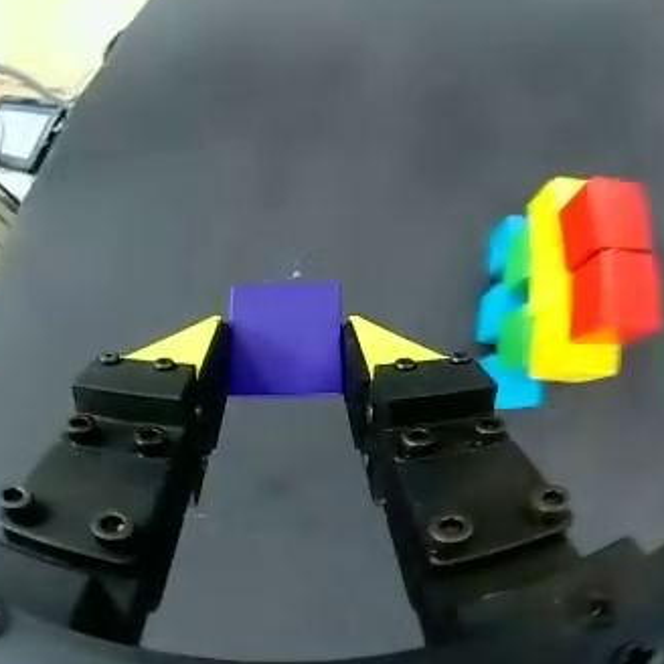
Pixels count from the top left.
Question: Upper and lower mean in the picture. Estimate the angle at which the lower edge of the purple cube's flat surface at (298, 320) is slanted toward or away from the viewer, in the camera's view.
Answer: Toward by 28 degrees

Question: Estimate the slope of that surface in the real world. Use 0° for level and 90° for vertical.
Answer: 18 degrees

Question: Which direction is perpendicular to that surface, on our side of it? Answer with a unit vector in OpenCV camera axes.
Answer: x=0.05, y=-0.45, z=-0.89

